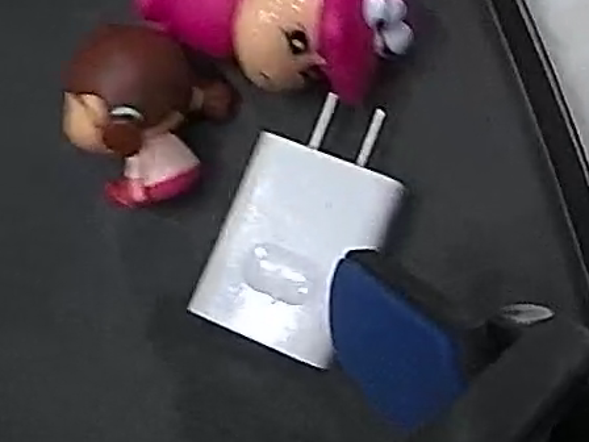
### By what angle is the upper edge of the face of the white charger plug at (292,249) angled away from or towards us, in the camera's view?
5 degrees away

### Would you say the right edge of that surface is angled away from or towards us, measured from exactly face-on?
towards

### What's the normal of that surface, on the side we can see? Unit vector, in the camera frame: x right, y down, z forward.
[-0.21, -0.11, -0.97]

